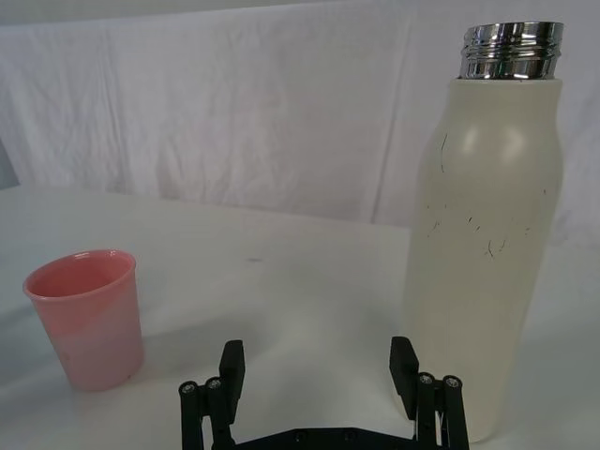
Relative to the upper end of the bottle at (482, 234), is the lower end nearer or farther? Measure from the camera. Farther.
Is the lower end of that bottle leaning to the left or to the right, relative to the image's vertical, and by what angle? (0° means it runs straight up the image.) 7° left.
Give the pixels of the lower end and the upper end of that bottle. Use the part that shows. (455, 435) and (509, 22)
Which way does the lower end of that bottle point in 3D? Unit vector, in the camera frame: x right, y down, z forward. [0.04, 0.95, 0.32]
